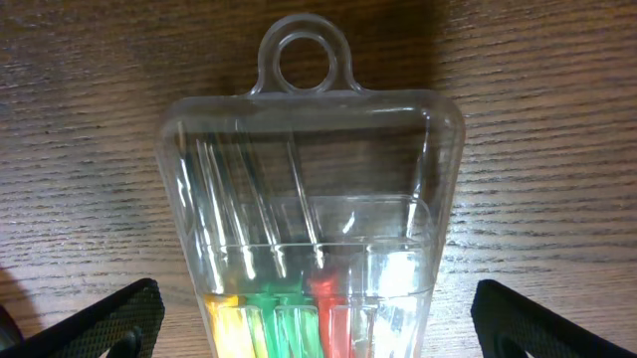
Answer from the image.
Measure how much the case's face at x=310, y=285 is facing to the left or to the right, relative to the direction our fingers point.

right by 6 degrees

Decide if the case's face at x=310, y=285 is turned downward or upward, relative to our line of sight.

down

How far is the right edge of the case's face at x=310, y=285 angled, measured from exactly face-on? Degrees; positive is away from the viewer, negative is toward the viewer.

6

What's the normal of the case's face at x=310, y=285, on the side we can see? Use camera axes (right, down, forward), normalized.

(0.11, 0.20, -0.97)

